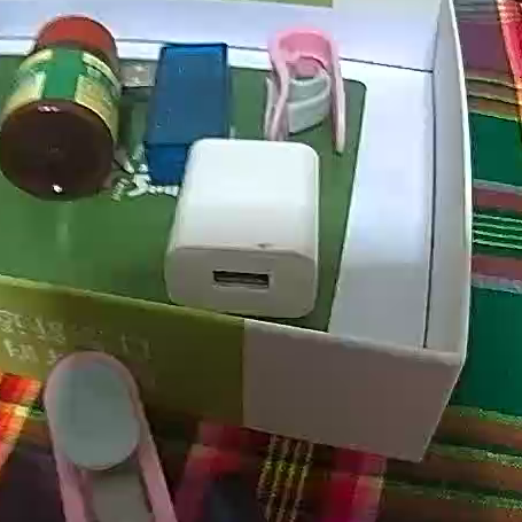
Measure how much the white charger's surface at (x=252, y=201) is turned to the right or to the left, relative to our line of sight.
1 degree to the left
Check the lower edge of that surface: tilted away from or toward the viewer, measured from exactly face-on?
toward the viewer
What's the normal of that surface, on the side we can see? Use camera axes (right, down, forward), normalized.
x=0.01, y=-0.69, z=-0.73
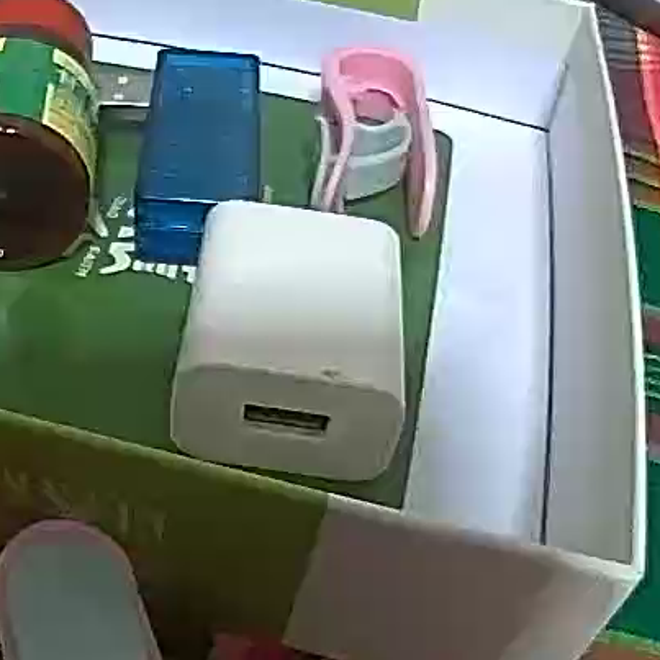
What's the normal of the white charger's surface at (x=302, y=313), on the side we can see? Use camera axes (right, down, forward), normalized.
x=0.17, y=-0.70, z=-0.69
